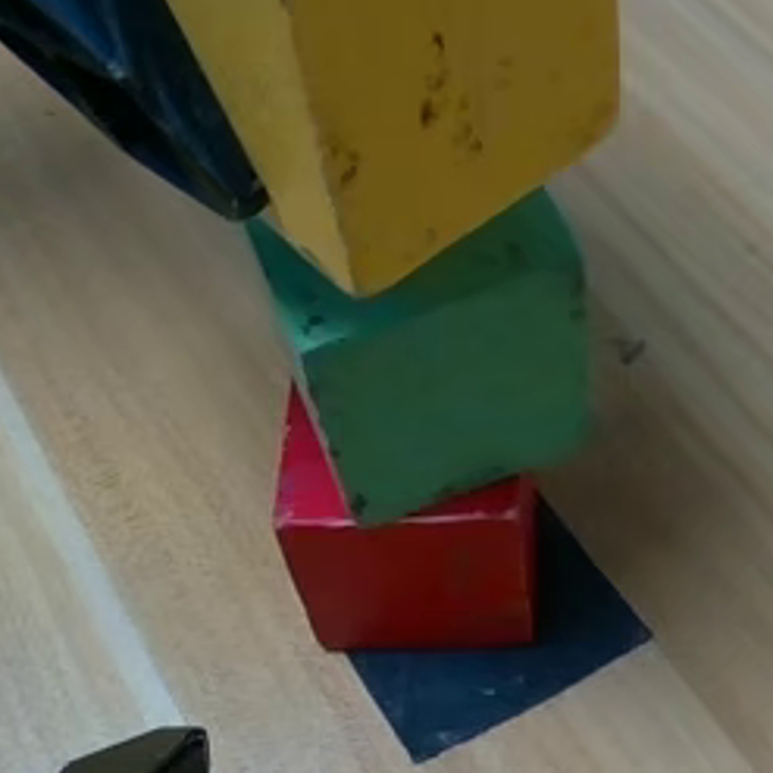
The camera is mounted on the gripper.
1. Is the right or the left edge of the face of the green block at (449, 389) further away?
right
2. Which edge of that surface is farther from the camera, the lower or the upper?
lower
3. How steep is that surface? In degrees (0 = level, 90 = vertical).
85 degrees
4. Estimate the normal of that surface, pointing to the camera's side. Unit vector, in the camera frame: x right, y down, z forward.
(0.30, 0.59, -0.75)
